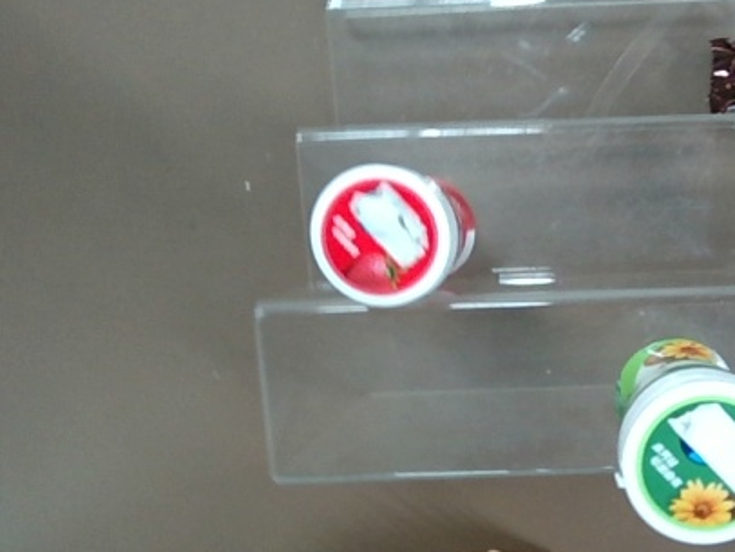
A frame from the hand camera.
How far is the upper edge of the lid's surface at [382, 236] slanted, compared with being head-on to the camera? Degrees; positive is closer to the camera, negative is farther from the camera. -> 3
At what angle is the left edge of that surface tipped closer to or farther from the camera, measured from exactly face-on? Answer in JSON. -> {"direction": "farther", "degrees": 14}
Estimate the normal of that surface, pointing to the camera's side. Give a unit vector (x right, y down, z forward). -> x=-0.25, y=0.11, z=-0.96
